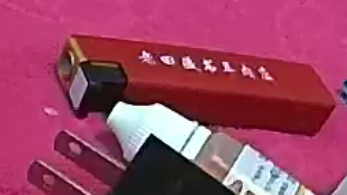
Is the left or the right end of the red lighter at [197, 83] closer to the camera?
Left
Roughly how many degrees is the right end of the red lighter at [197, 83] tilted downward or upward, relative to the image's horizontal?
Down by 8 degrees
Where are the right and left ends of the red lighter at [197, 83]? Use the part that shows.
[336, 106] and [56, 65]
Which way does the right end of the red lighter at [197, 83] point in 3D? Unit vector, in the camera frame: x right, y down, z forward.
[0.84, 0.09, 0.53]
